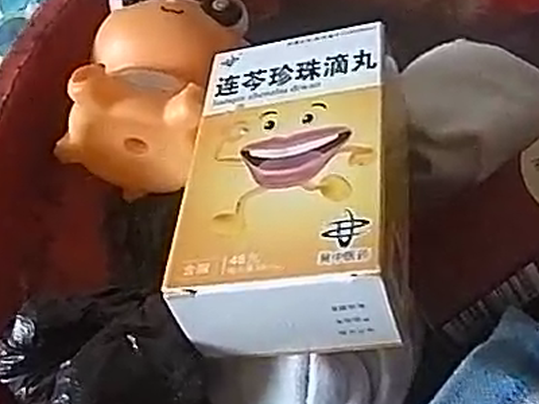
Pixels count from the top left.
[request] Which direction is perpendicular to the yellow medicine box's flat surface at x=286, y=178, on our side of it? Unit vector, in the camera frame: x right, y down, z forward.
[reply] (-0.32, -0.63, -0.71)
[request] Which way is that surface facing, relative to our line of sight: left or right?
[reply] Left.
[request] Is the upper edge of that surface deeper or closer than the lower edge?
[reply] Deeper.
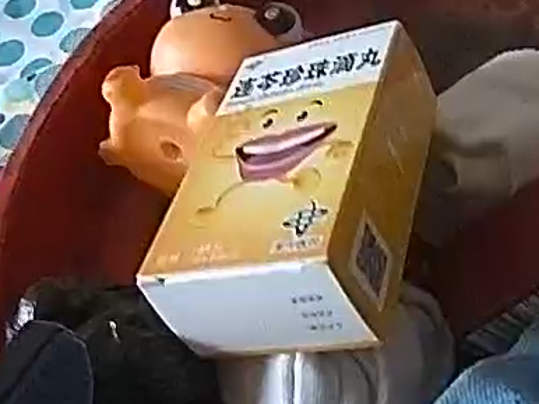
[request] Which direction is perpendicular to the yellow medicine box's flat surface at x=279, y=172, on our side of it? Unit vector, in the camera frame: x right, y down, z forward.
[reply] (-0.46, -0.68, -0.57)
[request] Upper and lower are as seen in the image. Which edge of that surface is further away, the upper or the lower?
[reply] The upper edge.
